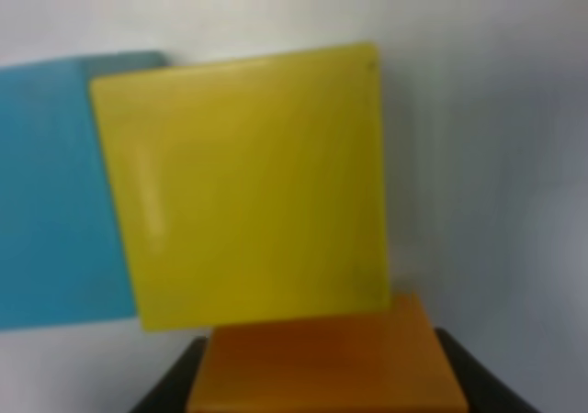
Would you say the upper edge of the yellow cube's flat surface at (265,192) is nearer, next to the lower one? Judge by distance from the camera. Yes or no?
yes
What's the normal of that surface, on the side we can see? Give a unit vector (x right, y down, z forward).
x=-0.03, y=0.28, z=-0.96
